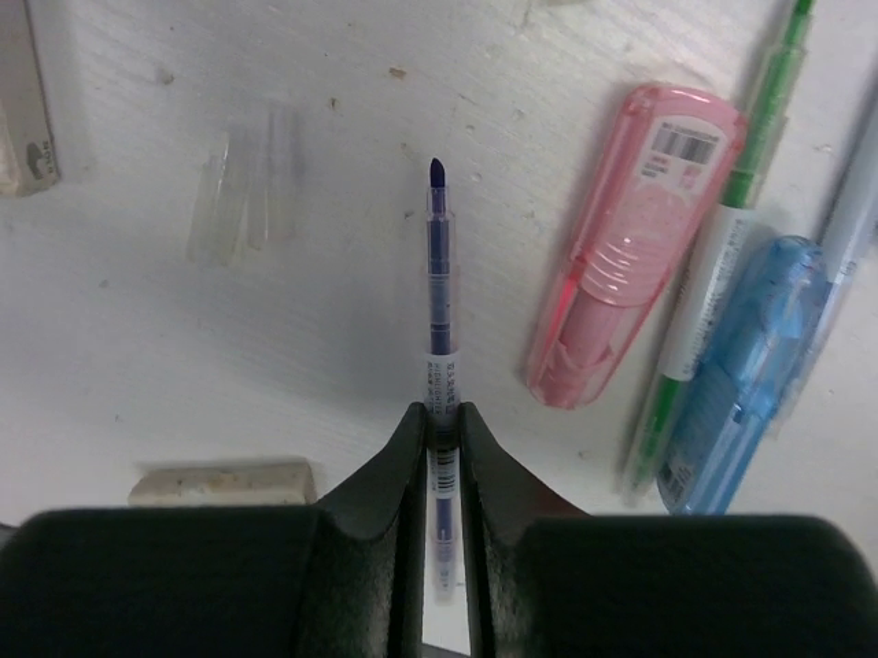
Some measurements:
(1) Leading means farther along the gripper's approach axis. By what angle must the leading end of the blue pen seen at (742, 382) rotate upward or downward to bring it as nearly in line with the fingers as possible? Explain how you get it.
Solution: Ends: upper (810, 239); lower (678, 515)
Axis, lower to upper (right, down, forward): (0.19, -0.90, -0.39)
Fingers: (0.01, -0.76, 0.65)
Result: turn it down by 64 deg
